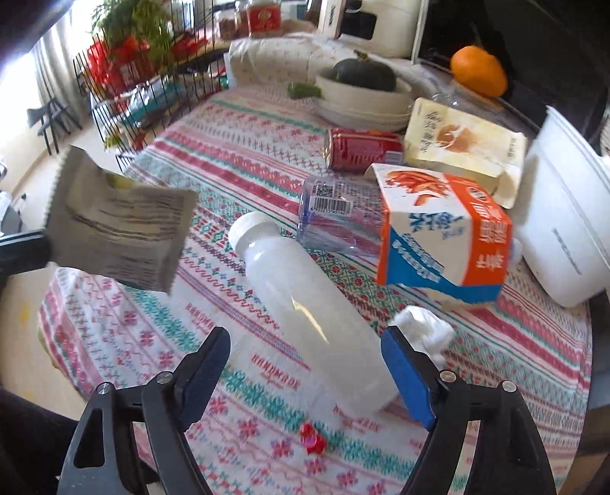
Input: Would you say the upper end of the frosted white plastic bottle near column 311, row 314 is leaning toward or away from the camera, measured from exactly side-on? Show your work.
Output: Ends: upper column 244, row 214; lower column 381, row 411
Axis, lower to upper (right, down, forward): (-0.54, -0.71, 0.44)
Result: Away from the camera
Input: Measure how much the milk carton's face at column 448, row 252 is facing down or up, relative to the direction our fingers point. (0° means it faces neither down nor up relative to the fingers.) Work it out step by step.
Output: Normal (right, down, forward): (-0.05, 0.19, -0.98)
Fingers: (0.01, -0.17, 0.99)
Result: 1 degree down
